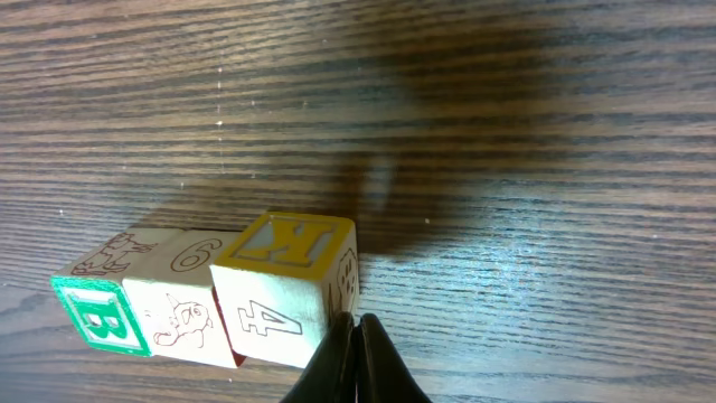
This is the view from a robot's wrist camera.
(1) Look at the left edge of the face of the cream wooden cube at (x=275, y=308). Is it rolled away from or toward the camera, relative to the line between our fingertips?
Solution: Away
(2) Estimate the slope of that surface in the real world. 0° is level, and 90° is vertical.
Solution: 3°
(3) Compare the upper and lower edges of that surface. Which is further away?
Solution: Lower
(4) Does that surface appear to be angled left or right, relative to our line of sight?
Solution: Left
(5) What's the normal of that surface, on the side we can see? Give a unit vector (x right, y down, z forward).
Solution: [-0.24, 0.39, -0.89]
